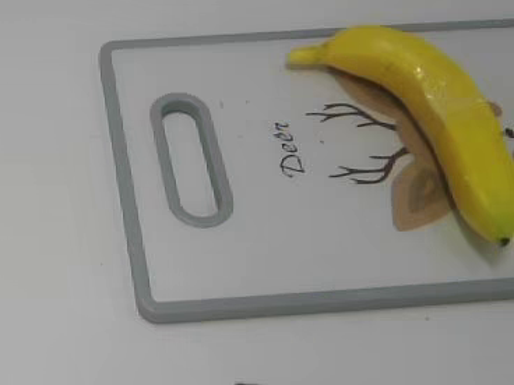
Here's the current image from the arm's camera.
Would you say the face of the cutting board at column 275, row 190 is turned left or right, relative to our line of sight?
right
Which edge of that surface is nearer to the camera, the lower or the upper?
the lower edge
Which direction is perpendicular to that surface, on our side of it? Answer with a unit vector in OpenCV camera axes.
[0.21, -0.61, -0.76]
